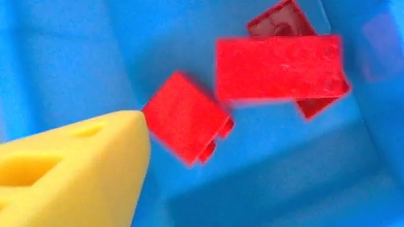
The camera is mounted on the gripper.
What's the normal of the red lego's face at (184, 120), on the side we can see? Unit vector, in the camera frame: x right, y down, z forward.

(-0.12, 0.09, -0.99)

